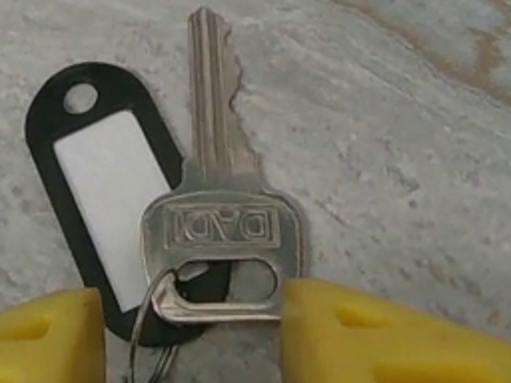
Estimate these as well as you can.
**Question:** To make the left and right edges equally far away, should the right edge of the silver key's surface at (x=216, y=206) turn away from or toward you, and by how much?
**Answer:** turn it away from me by 5 degrees

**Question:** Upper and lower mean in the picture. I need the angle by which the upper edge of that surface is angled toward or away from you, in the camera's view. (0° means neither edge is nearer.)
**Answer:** away from me by 16 degrees

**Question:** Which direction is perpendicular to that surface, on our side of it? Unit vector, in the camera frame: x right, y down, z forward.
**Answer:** [-0.03, -0.28, -0.96]

